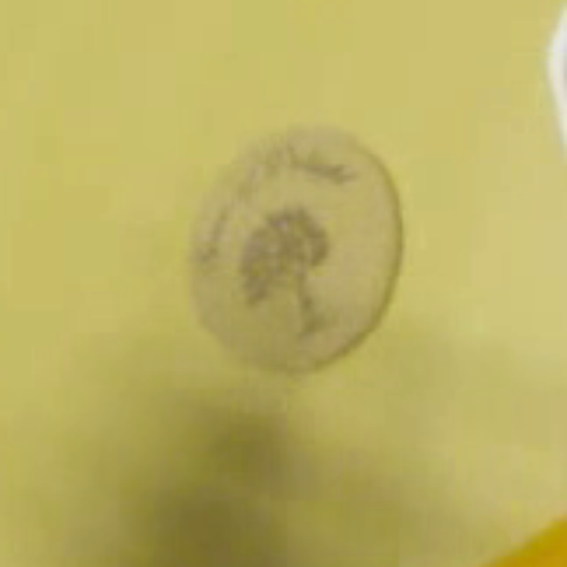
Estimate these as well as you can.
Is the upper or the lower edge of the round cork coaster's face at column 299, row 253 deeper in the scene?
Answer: The upper edge
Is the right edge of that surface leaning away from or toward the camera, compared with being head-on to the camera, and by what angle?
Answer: 39° toward the camera
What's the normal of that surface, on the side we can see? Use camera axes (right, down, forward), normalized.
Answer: (-0.61, -0.27, -0.75)
